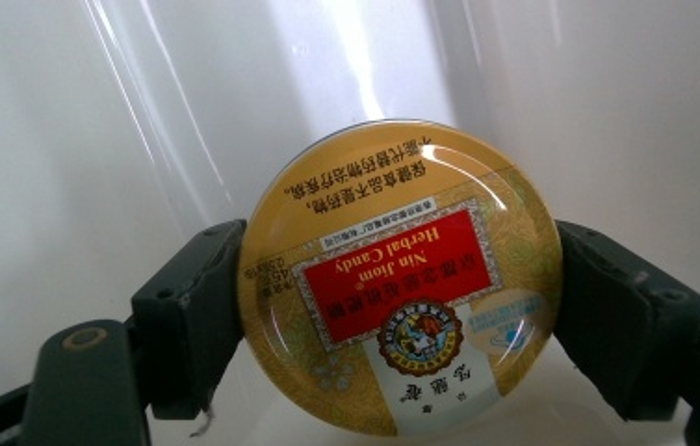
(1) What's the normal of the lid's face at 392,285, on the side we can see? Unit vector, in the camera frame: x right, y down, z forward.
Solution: x=0.02, y=0.21, z=-0.98
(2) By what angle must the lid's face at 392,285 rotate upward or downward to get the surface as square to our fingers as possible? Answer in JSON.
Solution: {"turn": "down", "degrees": 5}
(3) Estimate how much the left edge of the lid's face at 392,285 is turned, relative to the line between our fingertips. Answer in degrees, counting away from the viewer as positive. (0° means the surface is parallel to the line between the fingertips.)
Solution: -2
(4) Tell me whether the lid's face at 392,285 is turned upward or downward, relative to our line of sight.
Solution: down
